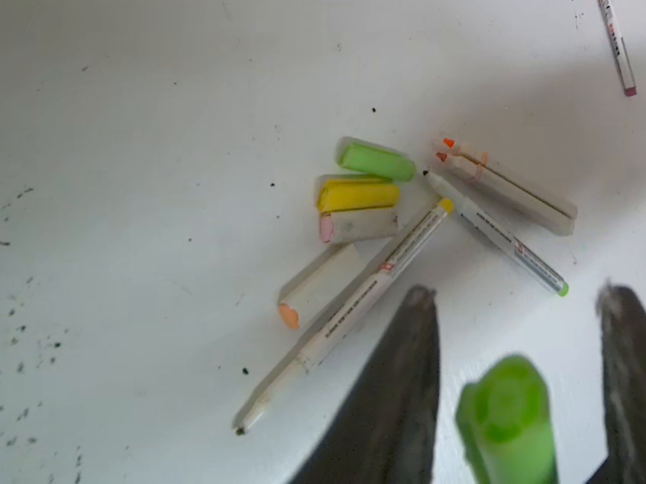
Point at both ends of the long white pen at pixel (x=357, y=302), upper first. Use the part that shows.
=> (x=451, y=201) and (x=236, y=434)
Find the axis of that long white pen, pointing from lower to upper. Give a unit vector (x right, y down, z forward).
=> (0.72, -0.59, 0.36)
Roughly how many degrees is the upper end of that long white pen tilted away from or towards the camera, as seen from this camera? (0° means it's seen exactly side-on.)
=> Away from the camera by 21 deg.
